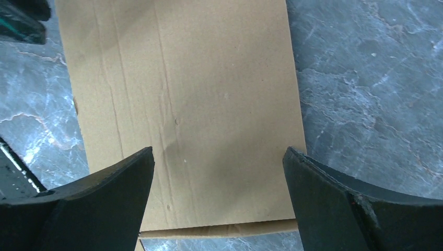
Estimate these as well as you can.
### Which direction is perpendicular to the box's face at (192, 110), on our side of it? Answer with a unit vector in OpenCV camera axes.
(-0.15, 0.08, -0.99)

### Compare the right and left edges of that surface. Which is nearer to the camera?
right

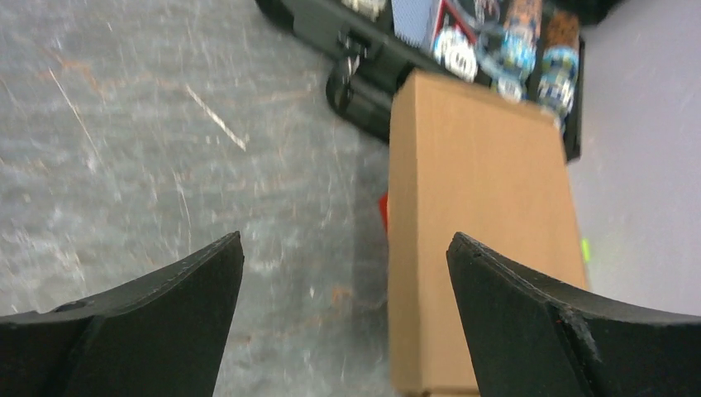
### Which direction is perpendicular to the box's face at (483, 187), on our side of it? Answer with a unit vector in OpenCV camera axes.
(0.37, -0.36, -0.86)

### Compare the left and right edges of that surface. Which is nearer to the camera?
left

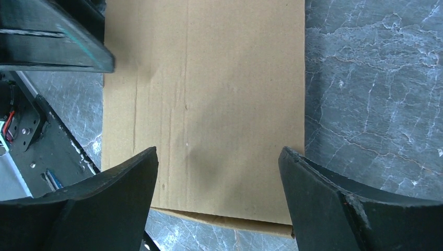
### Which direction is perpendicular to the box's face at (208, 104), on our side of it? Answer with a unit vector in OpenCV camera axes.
(-0.30, -0.06, -0.95)

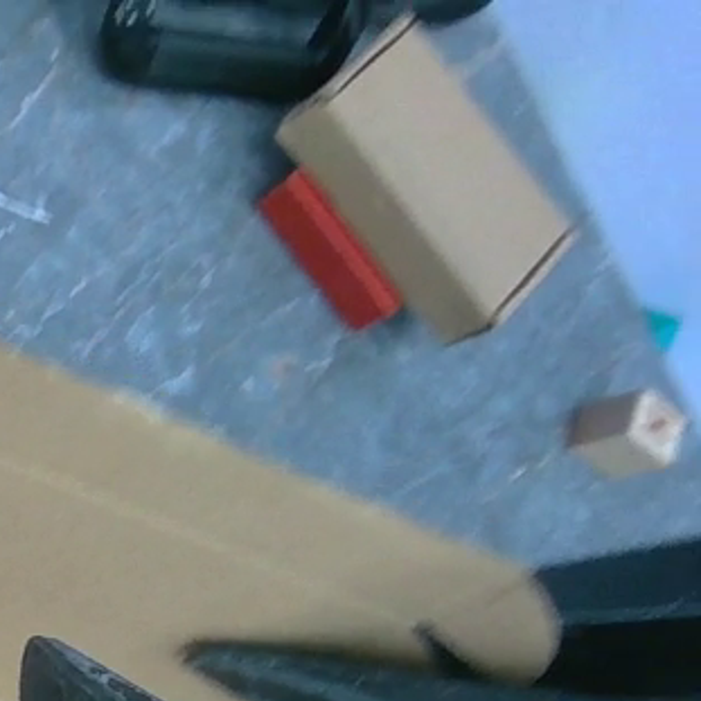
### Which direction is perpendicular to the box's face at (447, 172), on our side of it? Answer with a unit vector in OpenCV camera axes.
(0.71, -0.31, -0.64)

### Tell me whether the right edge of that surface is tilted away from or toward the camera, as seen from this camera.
away

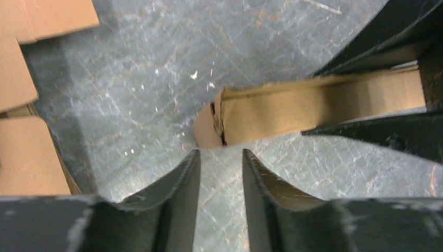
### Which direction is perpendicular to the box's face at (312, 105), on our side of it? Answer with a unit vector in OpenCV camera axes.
(0.22, 0.02, -0.98)

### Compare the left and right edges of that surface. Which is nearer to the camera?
left

